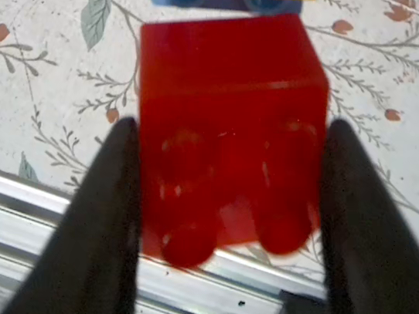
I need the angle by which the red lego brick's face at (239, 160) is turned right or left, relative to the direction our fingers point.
11° right
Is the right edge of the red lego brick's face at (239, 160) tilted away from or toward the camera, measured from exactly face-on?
away from the camera
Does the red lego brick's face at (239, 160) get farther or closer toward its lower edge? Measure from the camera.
farther
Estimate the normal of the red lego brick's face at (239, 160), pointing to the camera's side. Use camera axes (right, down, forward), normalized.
(0.13, 0.59, -0.80)
